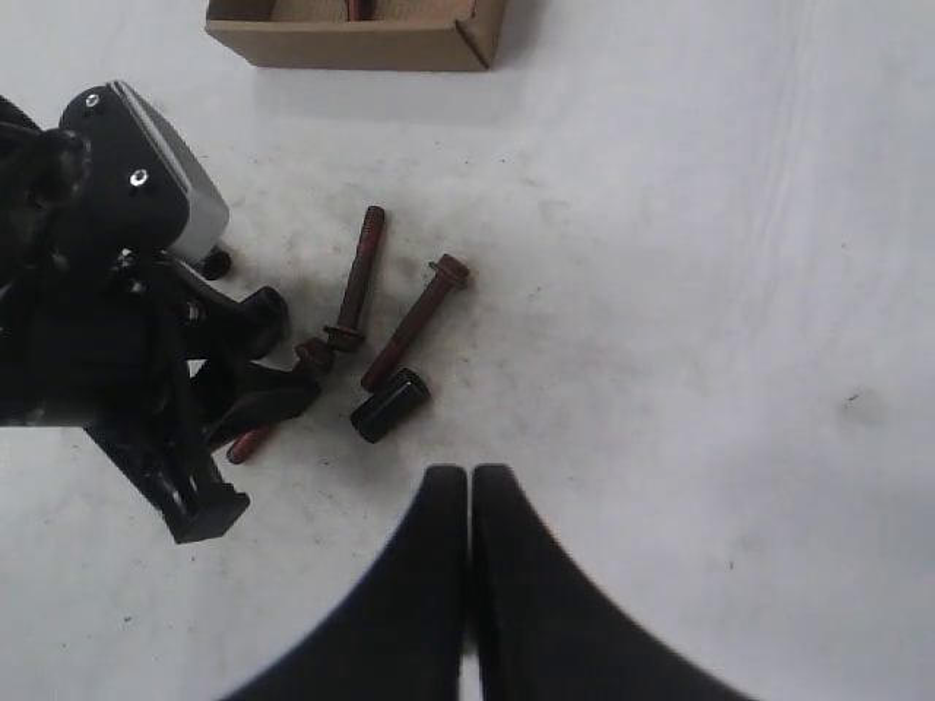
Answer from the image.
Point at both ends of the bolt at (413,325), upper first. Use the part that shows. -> (459,261) and (366,389)
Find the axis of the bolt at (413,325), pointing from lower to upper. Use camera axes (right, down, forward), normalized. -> (0.59, -0.79, -0.16)
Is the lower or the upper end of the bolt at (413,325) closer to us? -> Upper.
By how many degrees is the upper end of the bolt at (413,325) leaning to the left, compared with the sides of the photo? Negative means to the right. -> -36
